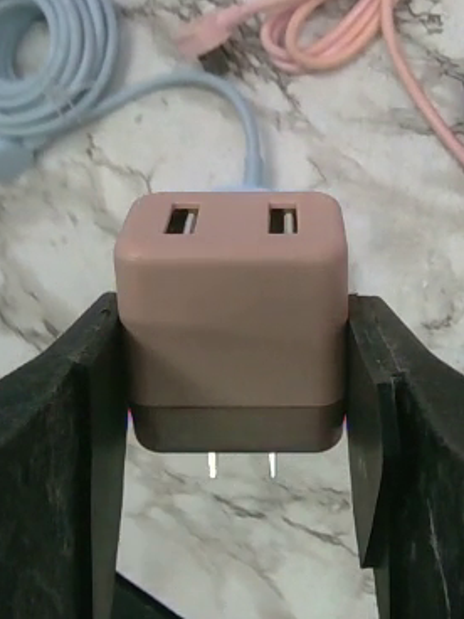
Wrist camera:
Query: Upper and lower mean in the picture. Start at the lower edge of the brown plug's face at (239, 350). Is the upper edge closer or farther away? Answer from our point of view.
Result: closer
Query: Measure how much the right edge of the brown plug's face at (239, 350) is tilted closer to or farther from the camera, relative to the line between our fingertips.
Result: closer by 2 deg
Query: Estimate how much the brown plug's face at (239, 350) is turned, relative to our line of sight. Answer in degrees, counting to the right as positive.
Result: -5
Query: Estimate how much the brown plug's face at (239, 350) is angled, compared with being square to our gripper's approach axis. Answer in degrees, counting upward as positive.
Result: 28
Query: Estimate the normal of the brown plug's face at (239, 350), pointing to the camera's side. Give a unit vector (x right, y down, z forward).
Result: x=-0.08, y=0.49, z=-0.87
